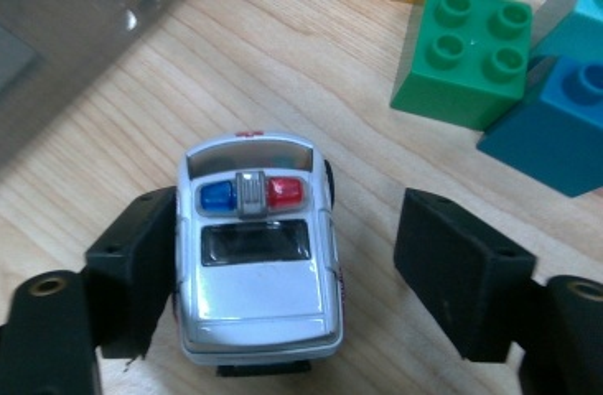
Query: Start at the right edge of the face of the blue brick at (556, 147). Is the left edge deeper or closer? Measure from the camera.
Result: deeper
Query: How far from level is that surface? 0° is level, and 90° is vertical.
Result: 89°
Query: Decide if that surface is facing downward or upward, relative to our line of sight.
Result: down
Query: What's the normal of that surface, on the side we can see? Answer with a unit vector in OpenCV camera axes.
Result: x=-0.52, y=0.79, z=-0.33
